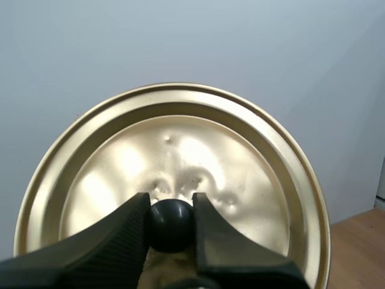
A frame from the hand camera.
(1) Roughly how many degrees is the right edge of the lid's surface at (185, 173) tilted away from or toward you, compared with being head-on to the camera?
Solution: 2° toward
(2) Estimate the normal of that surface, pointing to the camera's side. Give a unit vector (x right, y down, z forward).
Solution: [0.00, -0.22, -0.98]
